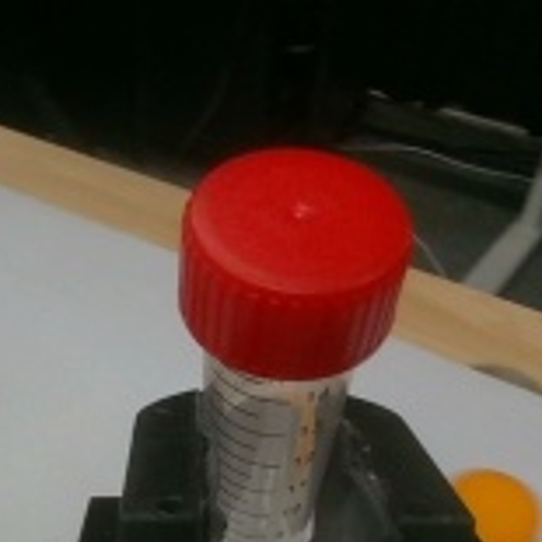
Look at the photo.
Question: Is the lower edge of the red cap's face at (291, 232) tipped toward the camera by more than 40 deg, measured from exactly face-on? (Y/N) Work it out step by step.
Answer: Normal (right, down, forward): [0.12, -0.71, -0.70]
Result: Y

